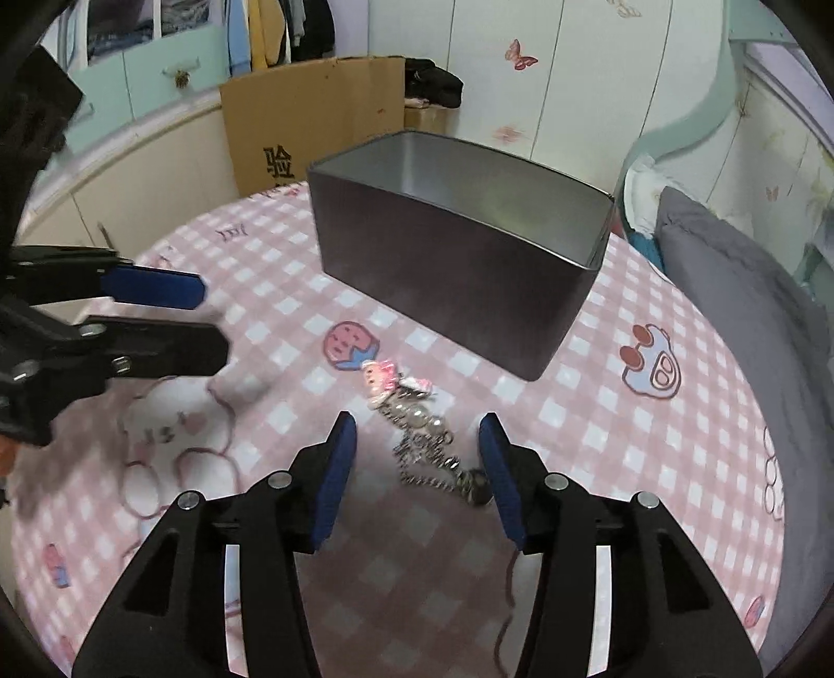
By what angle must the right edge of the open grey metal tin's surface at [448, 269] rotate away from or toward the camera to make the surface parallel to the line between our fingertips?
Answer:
turn it away from the camera by 34°
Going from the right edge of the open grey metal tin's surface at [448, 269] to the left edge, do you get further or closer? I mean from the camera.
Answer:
further
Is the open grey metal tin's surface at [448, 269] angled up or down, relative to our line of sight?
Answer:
down
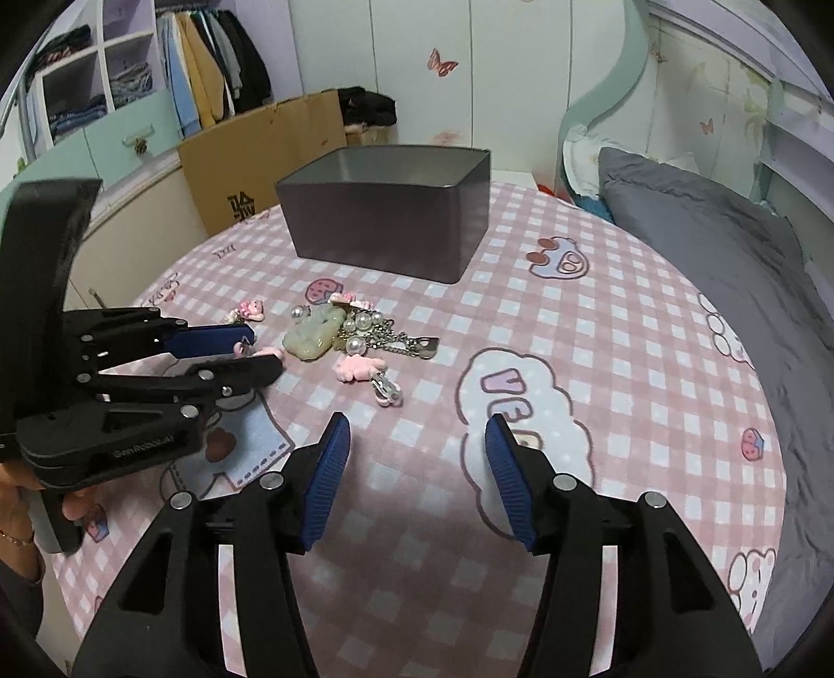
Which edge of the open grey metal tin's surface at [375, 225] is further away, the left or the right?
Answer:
left
